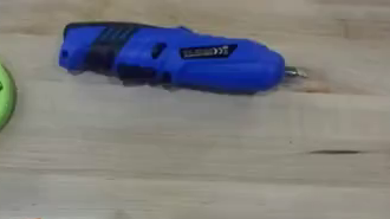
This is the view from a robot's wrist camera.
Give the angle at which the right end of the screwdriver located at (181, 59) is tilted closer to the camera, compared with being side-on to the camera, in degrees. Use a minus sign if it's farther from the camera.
0
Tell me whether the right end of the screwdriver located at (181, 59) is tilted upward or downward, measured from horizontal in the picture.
downward
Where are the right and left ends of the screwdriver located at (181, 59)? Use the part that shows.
(305, 77) and (60, 42)
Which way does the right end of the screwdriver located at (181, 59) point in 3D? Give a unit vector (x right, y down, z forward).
(0.99, 0.16, 0.05)
